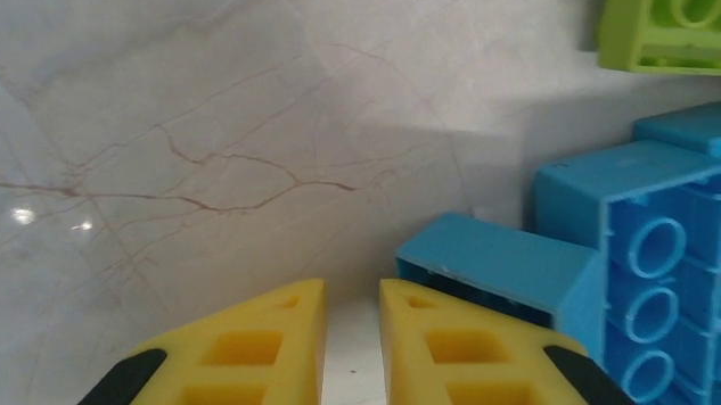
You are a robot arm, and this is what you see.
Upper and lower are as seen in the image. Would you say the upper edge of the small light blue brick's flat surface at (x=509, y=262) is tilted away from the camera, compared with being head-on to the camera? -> yes
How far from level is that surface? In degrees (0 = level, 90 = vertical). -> 87°
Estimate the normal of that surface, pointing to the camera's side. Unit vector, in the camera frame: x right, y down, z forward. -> (-0.14, -0.87, -0.47)
